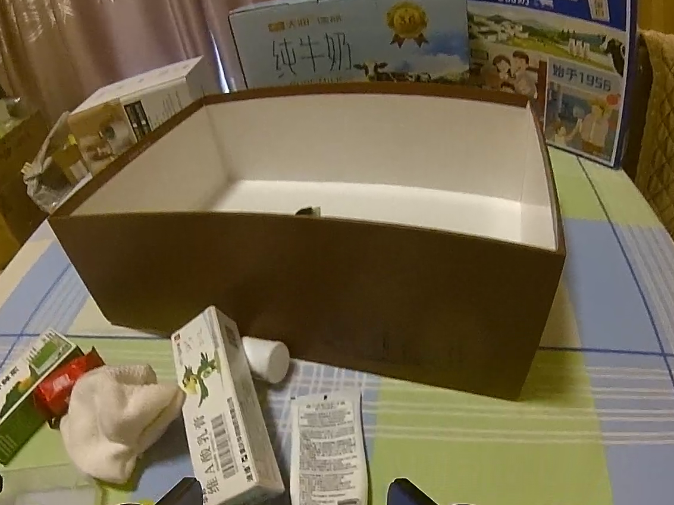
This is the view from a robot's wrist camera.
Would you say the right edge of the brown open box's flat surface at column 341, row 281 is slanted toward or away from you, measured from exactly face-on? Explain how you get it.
Normal (right, down, forward): [-0.30, 0.60, -0.74]
Result: toward me
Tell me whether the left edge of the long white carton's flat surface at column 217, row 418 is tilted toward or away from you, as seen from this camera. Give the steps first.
Normal (right, down, forward): [-0.40, -0.58, -0.71]
Result: away from me
